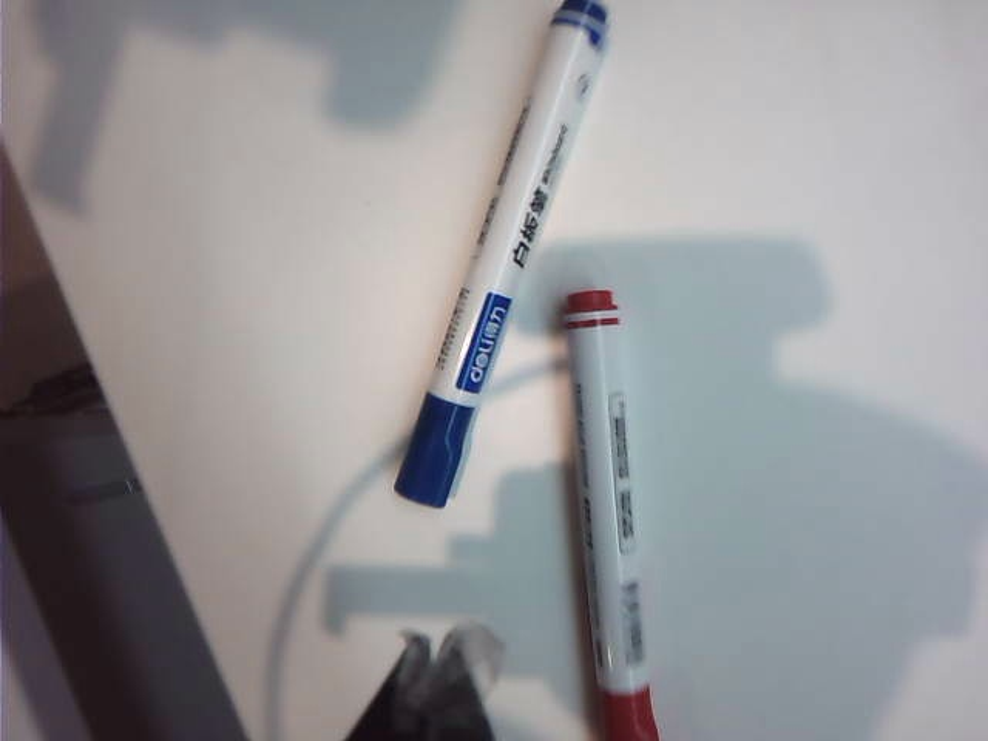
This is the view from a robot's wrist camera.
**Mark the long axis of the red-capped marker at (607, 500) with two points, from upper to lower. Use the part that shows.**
(593, 290) and (624, 740)

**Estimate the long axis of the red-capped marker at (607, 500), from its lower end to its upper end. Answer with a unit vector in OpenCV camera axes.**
(-0.08, -0.99, -0.11)

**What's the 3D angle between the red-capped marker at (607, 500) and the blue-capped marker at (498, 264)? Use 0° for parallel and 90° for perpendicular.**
24°

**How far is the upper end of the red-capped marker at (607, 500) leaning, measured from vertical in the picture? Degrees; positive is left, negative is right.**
4

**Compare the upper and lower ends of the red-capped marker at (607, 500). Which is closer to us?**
upper

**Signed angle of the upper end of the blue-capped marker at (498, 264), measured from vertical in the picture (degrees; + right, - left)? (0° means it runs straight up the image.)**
19

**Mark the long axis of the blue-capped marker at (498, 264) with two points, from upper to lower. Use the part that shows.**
(591, 0) and (415, 501)

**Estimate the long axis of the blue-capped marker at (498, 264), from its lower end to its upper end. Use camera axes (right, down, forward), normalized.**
(0.33, -0.93, -0.15)

